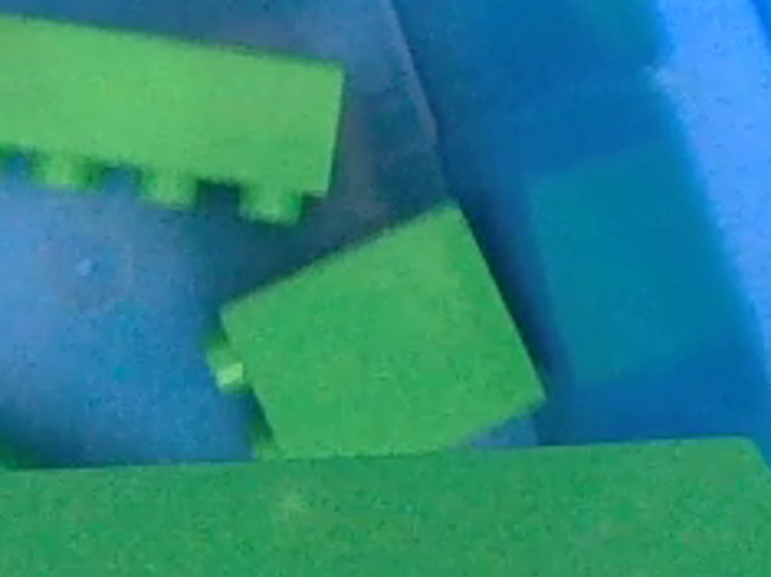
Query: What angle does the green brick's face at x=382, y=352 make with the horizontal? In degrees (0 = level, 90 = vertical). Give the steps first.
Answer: Normal (right, down, forward): [0.11, 0.06, -0.99]
Up: [0.12, 0.06, -0.99]
Result: 0 degrees
